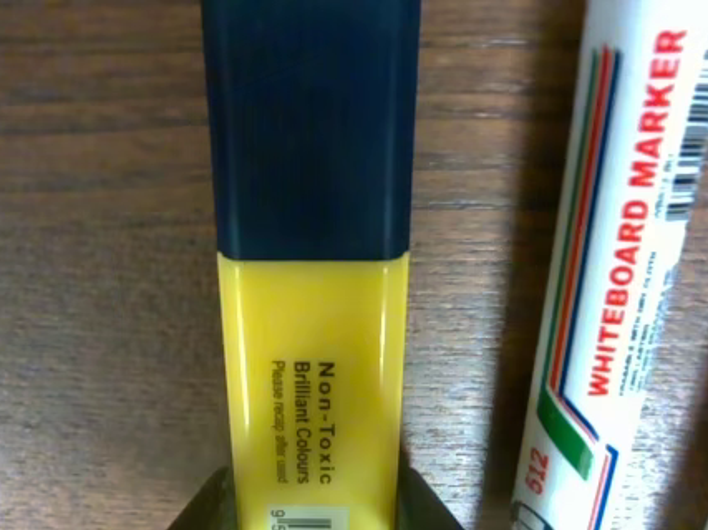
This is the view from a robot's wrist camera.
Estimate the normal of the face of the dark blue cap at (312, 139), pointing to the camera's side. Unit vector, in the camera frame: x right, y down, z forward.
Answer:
x=0.04, y=0.24, z=-0.97
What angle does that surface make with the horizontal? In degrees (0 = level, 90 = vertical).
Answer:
2 deg
